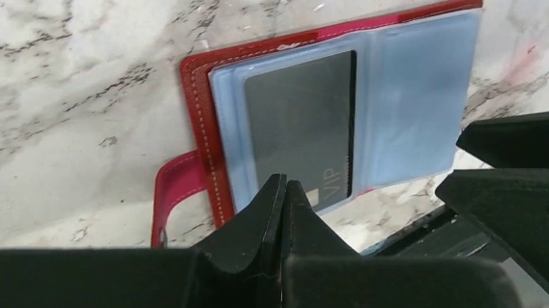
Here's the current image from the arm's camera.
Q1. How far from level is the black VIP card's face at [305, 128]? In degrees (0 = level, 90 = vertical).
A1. 2°

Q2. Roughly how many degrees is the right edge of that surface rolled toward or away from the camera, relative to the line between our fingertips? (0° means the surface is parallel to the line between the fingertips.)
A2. away from the camera by 28°

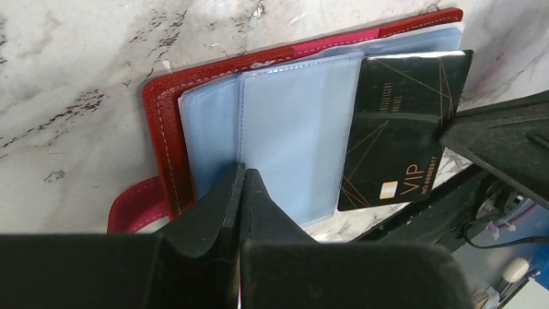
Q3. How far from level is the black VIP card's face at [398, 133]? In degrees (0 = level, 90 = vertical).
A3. 19°

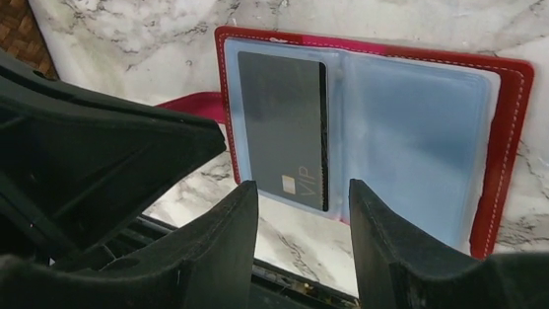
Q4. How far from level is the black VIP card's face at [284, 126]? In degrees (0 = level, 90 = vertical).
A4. 0°

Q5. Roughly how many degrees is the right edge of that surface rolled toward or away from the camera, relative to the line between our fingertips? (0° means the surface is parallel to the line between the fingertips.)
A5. toward the camera by 32°

